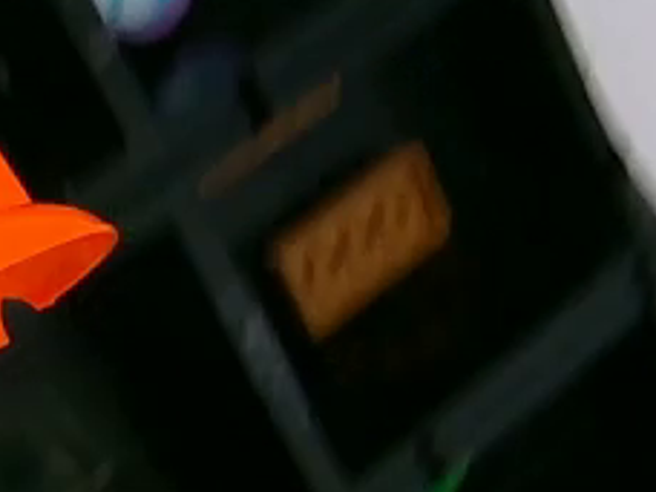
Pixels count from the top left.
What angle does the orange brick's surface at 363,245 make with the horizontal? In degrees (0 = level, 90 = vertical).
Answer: 5 degrees.
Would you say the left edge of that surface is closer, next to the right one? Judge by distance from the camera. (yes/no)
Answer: Yes.
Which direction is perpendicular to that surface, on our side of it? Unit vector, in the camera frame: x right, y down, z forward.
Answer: [0.62, 0.09, -0.78]
